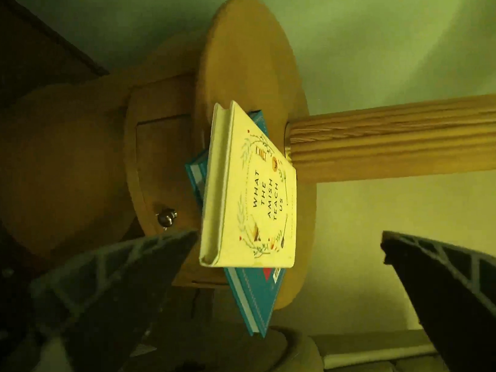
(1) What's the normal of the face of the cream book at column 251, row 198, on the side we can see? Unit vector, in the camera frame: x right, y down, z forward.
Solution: (0.91, -0.05, -0.41)
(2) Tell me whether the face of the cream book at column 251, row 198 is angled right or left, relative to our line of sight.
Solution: right
